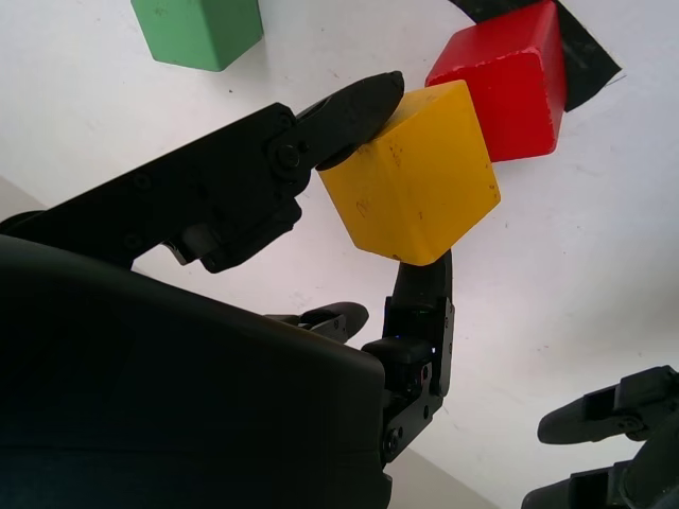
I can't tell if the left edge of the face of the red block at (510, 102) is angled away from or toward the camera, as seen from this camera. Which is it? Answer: Away
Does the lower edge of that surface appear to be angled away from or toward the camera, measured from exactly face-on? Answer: Away
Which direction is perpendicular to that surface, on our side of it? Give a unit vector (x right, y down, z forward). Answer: x=-0.41, y=0.72, z=-0.56
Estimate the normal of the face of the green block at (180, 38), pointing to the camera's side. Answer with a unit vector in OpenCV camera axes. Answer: x=-0.41, y=0.71, z=-0.56
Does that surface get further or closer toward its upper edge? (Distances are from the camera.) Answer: Closer
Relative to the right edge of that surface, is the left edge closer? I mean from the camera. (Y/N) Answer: N
